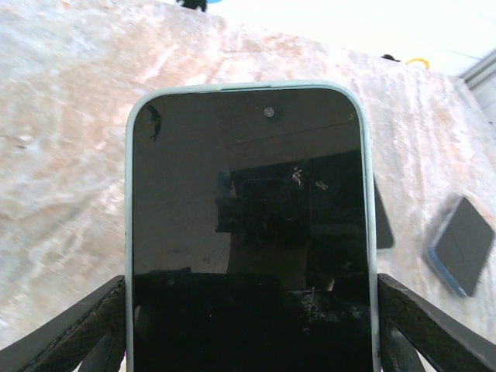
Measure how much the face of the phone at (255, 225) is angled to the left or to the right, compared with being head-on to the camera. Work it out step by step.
Normal (right, down, forward): x=-0.04, y=-0.10, z=-0.99
Result: To the left by 1 deg.
